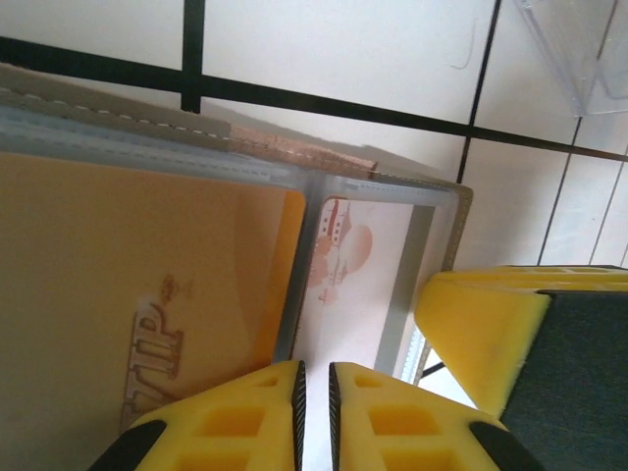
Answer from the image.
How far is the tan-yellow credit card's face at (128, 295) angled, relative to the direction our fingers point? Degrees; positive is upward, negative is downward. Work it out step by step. Normal (right, down, forward): x=0.62, y=0.26, z=-0.74
Fingers: x=0.00, y=-0.44, z=0.90
Result: 7
